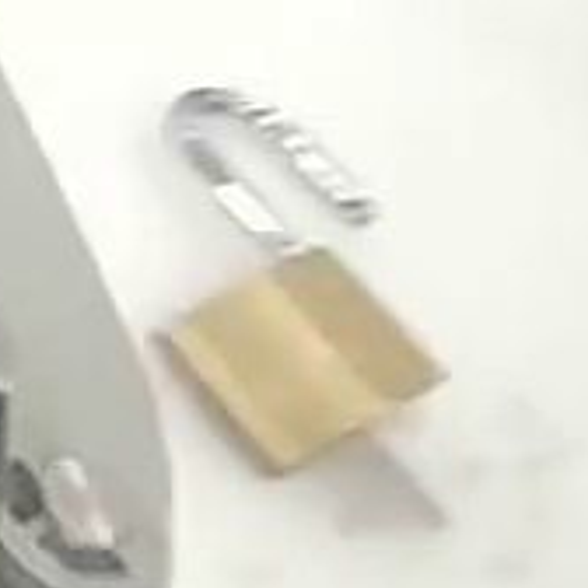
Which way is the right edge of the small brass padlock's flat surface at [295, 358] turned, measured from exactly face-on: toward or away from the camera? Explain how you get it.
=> Normal (right, down, forward): x=0.42, y=-0.46, z=-0.78
Result: away from the camera
